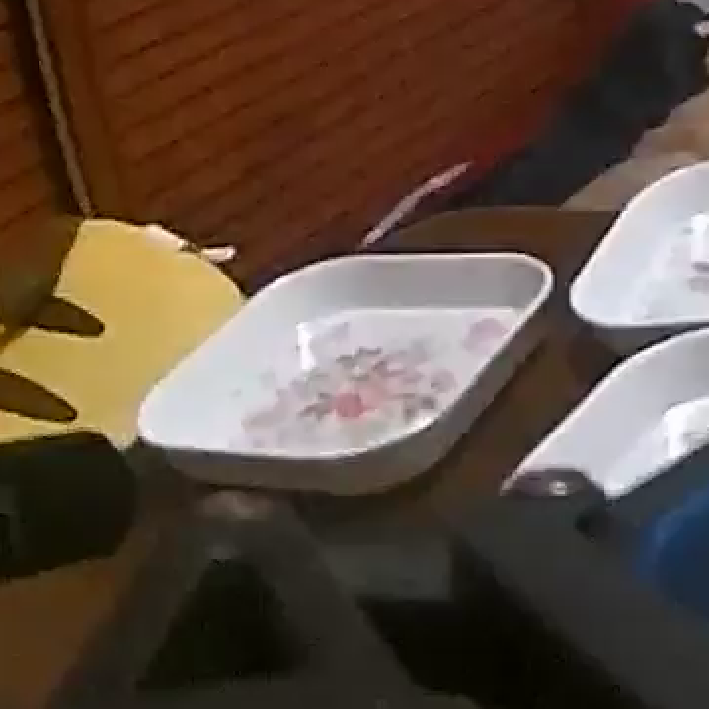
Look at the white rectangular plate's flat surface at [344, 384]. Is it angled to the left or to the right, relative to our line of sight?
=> To the left
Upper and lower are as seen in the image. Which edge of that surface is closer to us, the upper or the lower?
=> The lower edge
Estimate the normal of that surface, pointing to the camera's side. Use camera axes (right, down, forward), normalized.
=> x=-0.31, y=-0.86, z=-0.40
